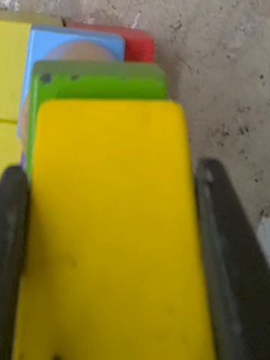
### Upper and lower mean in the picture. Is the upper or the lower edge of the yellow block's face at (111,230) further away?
the upper edge

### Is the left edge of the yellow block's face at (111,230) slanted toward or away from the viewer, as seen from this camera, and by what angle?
2° toward the viewer

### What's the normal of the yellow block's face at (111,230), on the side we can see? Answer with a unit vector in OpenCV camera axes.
[0.07, -0.28, -0.96]

